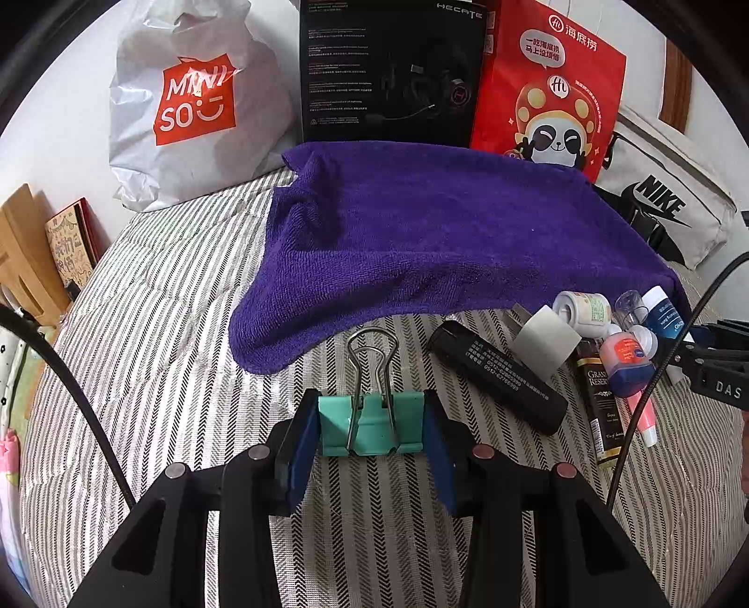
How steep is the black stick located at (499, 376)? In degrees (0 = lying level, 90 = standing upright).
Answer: 1°
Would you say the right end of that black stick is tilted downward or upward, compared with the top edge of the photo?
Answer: down
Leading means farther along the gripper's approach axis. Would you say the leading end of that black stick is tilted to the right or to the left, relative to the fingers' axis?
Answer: left
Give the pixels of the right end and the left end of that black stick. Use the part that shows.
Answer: (562, 423) and (434, 330)
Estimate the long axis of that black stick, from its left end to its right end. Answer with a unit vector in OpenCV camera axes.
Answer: [0.74, 0.52, -0.42]
